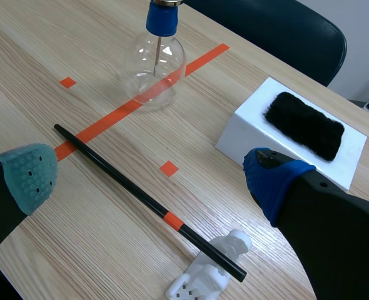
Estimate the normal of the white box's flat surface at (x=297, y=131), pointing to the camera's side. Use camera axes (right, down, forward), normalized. (0.12, -0.52, -0.85)
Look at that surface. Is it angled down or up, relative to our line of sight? Up.
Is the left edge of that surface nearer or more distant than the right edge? Nearer.
